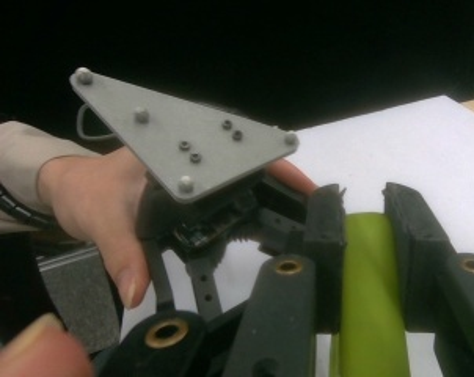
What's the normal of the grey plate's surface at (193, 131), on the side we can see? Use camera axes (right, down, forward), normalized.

[0.08, -0.49, -0.87]

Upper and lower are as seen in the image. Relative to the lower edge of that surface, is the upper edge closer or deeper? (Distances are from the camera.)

deeper

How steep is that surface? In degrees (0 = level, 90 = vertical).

30°

